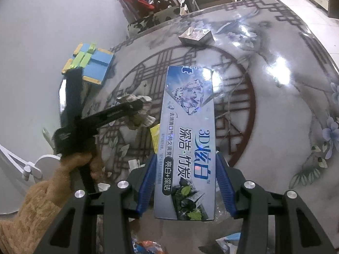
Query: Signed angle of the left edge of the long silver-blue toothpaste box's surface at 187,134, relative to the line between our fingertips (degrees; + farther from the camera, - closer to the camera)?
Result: 0
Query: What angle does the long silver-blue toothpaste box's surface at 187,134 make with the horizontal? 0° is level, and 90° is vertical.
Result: 24 degrees
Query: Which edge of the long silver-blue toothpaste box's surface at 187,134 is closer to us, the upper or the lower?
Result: lower
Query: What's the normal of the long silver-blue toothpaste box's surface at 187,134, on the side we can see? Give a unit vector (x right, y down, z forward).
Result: x=-0.09, y=-0.37, z=-0.92
